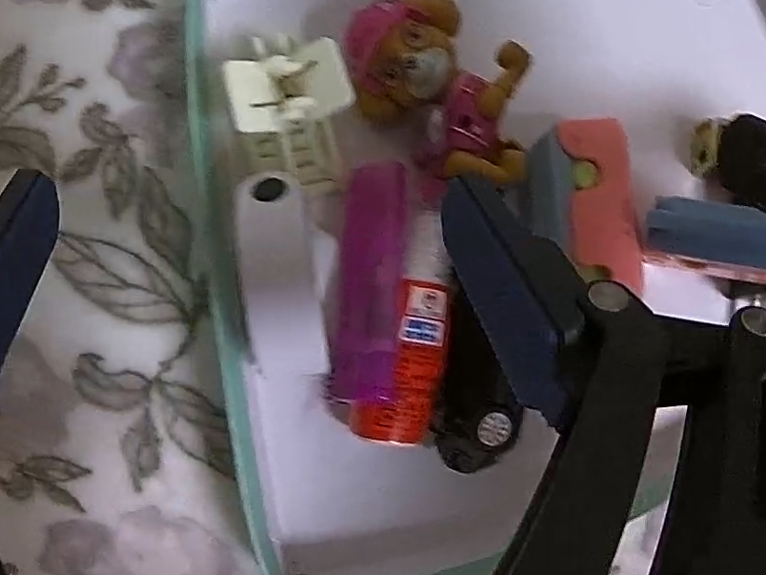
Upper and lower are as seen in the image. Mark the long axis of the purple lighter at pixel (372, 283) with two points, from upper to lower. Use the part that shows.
(377, 161) and (362, 403)
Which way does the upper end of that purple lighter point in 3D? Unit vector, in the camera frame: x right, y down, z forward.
(0.03, -0.93, 0.37)
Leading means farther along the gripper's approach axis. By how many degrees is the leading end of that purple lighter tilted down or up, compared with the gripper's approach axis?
28° up
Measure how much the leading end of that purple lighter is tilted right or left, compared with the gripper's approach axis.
11° right
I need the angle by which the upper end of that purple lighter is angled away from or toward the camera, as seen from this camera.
23° away from the camera
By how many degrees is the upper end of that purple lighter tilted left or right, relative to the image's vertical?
4° right
